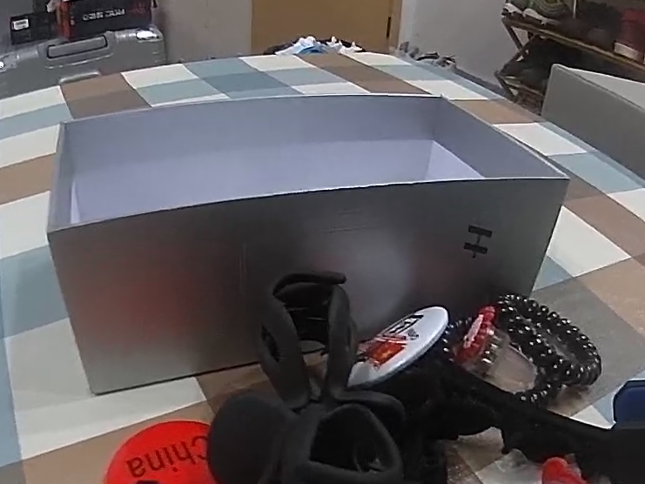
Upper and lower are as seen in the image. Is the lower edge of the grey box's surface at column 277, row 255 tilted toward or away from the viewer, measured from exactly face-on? away from the viewer
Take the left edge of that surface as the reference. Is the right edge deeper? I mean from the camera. yep
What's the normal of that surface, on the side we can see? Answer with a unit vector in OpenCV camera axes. [0.36, 0.51, -0.78]
